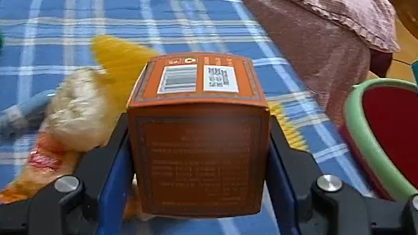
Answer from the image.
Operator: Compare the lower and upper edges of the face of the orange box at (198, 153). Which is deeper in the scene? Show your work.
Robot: Normal (right, down, forward): (-0.01, 0.42, -0.91)
Result: lower
